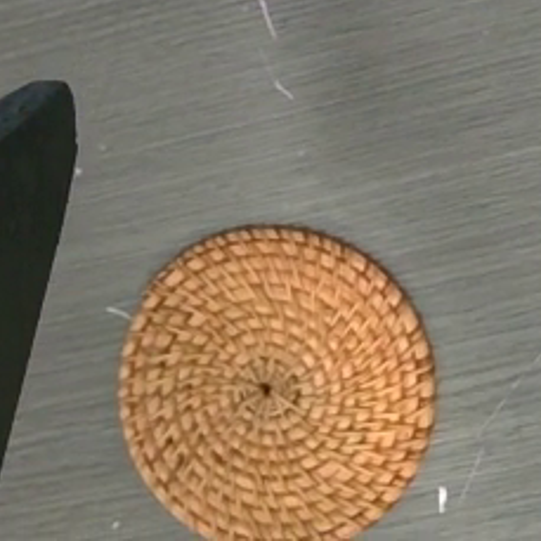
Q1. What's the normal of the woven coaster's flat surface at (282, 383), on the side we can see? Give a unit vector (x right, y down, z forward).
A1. [-0.18, 0.18, -0.97]

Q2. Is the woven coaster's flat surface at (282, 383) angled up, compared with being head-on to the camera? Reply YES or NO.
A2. NO

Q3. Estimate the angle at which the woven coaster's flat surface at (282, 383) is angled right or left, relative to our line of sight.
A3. 10 degrees left

